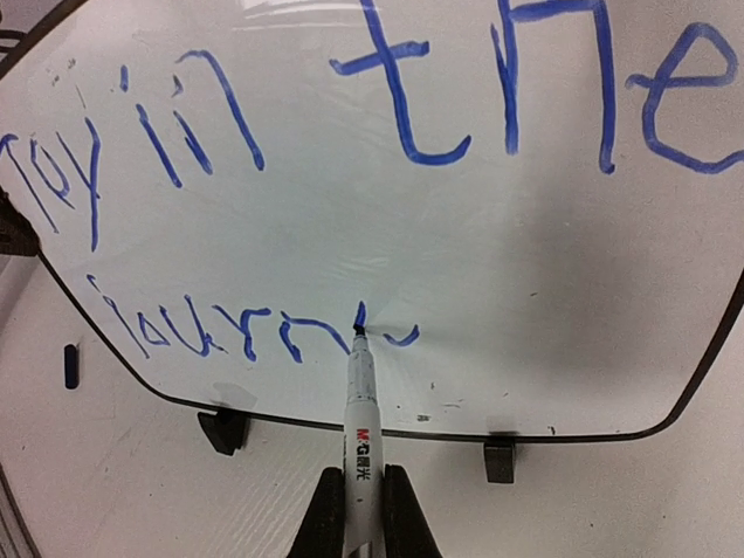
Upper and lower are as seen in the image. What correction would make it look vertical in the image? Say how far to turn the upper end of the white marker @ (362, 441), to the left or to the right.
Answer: 0 degrees
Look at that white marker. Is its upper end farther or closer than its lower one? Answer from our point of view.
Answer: farther
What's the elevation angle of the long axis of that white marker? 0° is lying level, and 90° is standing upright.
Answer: 31 degrees
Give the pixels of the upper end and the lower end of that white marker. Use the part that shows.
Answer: (363, 326) and (362, 556)
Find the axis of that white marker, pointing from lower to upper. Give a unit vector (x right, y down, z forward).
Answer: x=-0.01, y=-0.50, z=0.87
